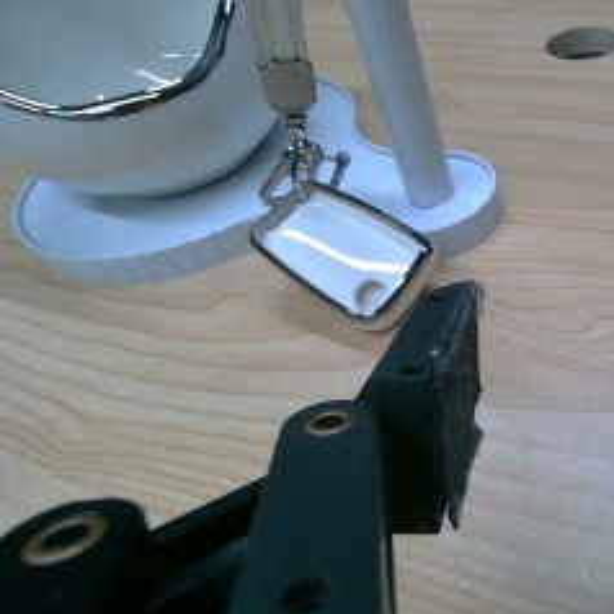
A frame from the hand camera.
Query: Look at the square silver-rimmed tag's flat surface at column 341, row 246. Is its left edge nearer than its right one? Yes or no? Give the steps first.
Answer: Normal (right, down, forward): x=-0.50, y=-0.30, z=-0.81
Result: no
